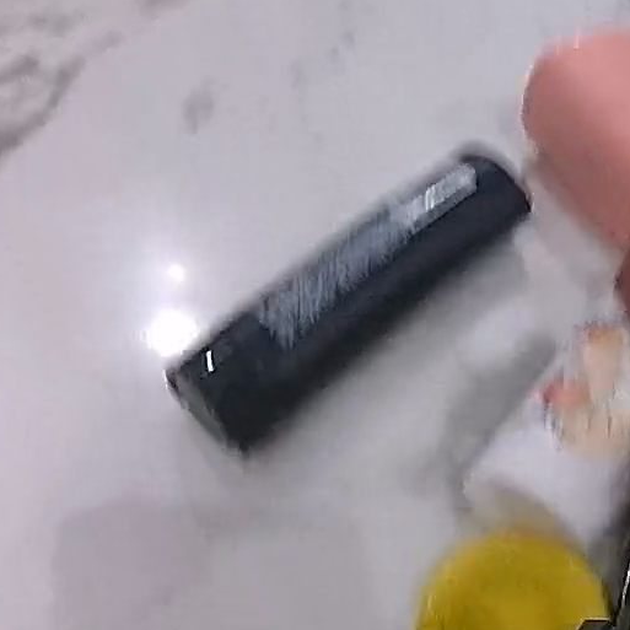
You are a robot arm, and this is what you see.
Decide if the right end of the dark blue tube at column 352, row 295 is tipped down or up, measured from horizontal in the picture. Up
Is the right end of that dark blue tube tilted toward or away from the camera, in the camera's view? Away
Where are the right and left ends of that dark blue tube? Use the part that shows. column 514, row 172 and column 197, row 426
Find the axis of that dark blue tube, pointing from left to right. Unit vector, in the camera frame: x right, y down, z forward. x=0.74, y=-0.58, z=0.35
